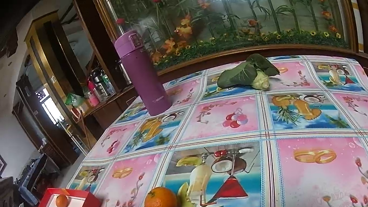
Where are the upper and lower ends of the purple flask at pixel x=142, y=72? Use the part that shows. x=124, y=33 and x=161, y=112
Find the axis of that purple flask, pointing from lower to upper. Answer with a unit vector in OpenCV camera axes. (-0.35, -0.86, -0.37)
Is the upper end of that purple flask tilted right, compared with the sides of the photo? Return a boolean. false
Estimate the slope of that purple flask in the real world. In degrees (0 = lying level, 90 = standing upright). 87 deg
